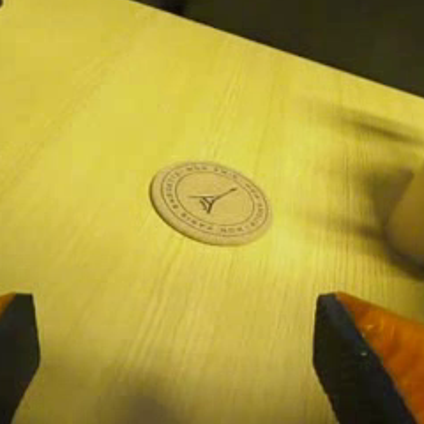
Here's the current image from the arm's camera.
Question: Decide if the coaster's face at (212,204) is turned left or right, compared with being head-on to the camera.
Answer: right

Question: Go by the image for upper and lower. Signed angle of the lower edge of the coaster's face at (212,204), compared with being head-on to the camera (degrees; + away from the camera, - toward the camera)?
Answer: -44

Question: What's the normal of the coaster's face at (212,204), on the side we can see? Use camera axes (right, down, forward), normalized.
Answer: x=0.30, y=-0.65, z=-0.70

